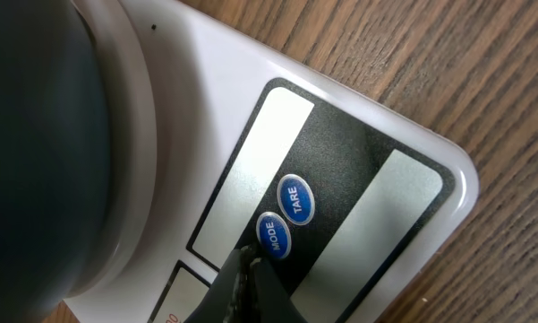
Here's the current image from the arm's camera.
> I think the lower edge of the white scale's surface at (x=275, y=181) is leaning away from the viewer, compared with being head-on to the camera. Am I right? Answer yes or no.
Yes
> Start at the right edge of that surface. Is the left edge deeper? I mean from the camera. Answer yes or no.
Yes
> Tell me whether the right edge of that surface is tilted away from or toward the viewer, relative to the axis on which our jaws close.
Toward
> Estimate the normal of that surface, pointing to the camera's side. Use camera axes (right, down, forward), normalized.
x=-0.35, y=0.12, z=-0.93
